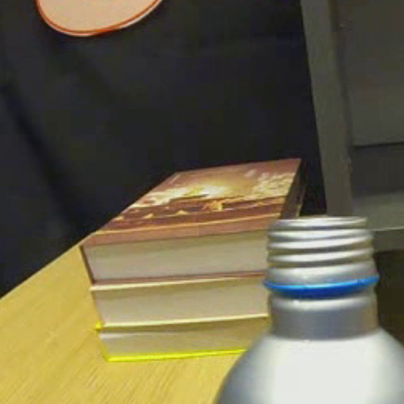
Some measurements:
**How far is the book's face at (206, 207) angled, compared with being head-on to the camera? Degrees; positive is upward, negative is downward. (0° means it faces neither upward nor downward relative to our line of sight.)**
73

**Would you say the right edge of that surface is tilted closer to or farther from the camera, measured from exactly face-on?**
closer

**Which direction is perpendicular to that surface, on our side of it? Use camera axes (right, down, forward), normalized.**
[-0.21, -0.94, -0.28]

